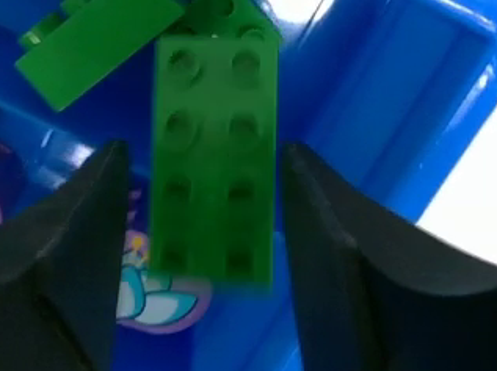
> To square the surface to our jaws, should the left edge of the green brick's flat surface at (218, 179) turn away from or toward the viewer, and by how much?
Turn it toward the viewer by 2 deg.
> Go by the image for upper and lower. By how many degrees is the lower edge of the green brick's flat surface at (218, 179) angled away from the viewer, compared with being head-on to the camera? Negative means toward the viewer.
5
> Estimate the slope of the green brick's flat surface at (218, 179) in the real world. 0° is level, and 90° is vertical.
21 deg.
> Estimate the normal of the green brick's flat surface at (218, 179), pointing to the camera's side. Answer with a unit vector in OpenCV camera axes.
(0.03, 0.10, -0.99)
